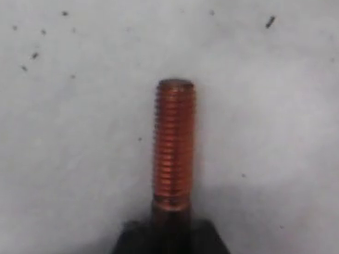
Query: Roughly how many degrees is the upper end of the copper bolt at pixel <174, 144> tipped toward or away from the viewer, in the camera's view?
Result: 17 deg toward the viewer.
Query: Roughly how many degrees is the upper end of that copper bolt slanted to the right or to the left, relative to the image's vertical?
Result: 2 deg to the right.
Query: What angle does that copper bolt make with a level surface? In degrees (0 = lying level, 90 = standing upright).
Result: 6 deg.
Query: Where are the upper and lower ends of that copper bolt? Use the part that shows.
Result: <176, 79> and <172, 211>
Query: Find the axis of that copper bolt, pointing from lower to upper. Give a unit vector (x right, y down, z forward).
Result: (0.03, -0.97, -0.25)
